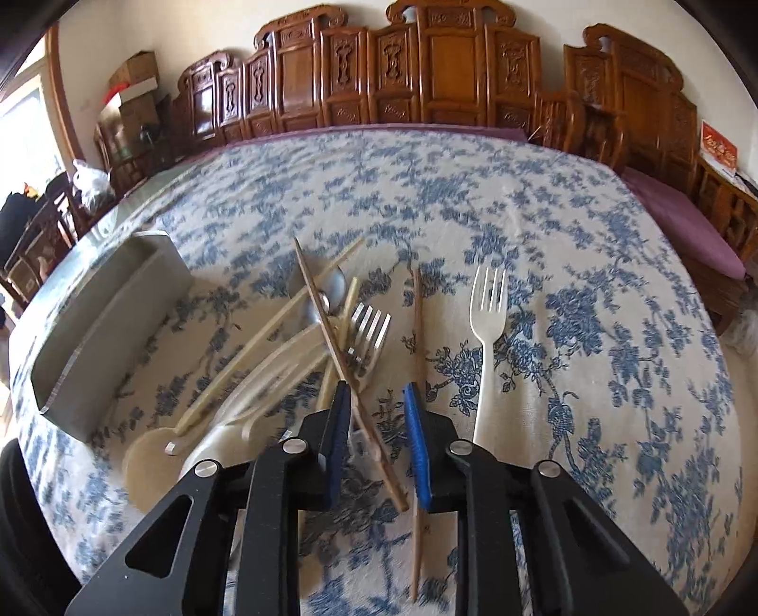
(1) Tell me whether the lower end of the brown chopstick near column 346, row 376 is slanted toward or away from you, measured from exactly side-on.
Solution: Toward
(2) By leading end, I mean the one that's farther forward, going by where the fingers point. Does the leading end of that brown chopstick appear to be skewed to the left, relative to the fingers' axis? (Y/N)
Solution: Y
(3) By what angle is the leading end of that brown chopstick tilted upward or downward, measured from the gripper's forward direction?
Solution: 36 degrees up
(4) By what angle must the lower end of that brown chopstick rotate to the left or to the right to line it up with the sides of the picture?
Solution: Turn it 22 degrees left
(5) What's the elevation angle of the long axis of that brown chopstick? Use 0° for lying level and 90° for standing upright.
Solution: 3 degrees
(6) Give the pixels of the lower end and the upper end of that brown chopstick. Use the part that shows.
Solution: column 406, row 510 and column 293, row 238
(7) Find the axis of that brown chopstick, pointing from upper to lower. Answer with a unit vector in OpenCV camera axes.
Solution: x=0.39, y=0.69, z=-0.60
